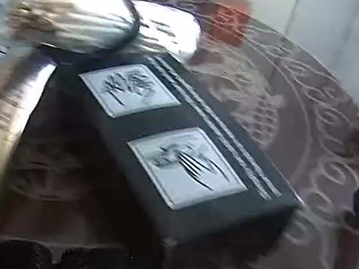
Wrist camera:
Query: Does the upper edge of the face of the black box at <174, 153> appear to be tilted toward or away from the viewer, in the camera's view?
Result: away from the viewer
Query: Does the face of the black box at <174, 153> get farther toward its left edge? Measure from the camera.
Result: no
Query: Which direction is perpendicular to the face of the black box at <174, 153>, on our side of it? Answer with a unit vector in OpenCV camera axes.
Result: (0.19, -0.73, -0.65)
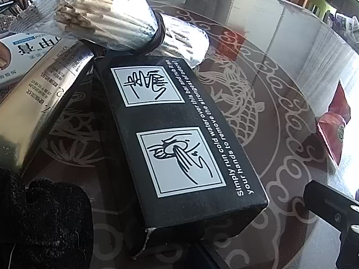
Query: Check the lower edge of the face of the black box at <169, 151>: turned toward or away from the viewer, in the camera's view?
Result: toward the viewer
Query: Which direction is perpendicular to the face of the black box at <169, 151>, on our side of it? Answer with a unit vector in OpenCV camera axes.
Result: (0.29, -0.65, -0.70)
